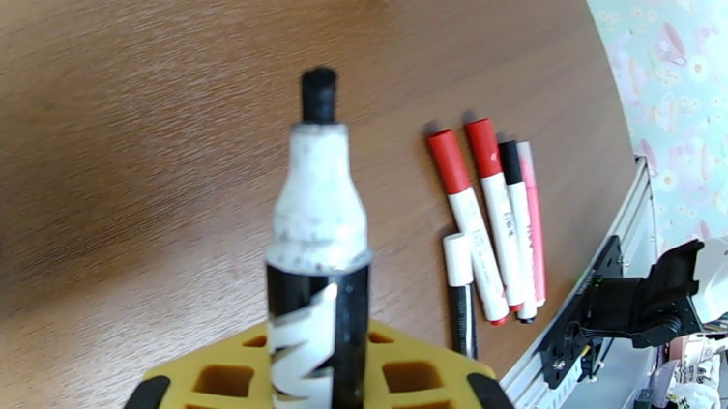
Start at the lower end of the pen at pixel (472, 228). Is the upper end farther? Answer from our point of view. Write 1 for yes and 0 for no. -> 0
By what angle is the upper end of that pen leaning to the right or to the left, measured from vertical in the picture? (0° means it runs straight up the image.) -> 18 degrees to the left
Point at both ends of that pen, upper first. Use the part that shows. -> (437, 132) and (501, 324)
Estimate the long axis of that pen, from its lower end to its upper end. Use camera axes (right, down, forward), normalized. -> (-0.38, -0.90, -0.22)
